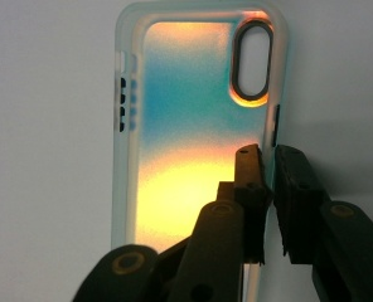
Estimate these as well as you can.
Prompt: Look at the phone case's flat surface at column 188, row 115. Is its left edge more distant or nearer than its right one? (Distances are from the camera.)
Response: More distant

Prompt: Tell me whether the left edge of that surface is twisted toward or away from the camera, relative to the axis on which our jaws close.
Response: Away

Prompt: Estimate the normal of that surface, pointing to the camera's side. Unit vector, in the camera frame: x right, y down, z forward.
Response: [-0.51, 0.15, -0.85]

